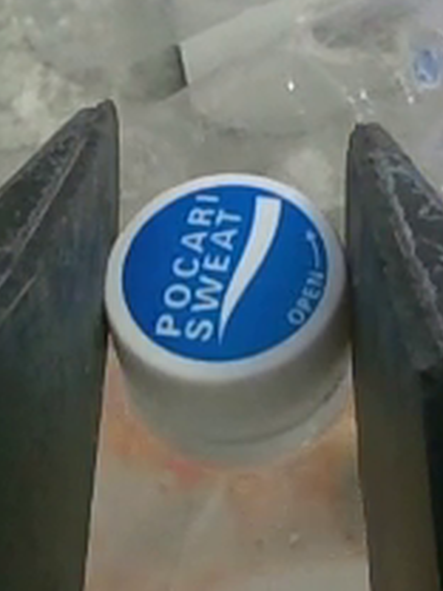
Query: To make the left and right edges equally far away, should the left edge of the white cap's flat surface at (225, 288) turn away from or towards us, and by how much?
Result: turn it 4 degrees towards us
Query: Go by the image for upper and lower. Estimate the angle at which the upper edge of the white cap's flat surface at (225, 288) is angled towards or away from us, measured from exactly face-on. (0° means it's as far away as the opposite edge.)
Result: 35 degrees away
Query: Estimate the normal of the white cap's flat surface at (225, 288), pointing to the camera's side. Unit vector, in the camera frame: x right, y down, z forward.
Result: (-0.06, -0.56, -0.82)
